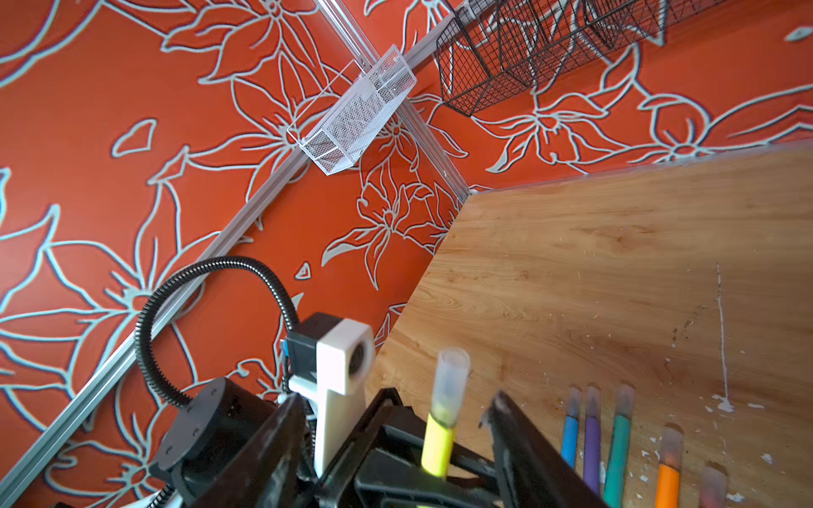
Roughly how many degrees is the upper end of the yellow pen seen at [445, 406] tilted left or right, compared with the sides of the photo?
11 deg right
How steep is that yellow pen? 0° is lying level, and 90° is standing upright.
43 deg
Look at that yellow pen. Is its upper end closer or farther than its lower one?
closer
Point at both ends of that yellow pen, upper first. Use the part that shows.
[456, 347] and [432, 475]
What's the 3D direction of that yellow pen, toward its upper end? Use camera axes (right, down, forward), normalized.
[0.10, -0.93, -0.36]
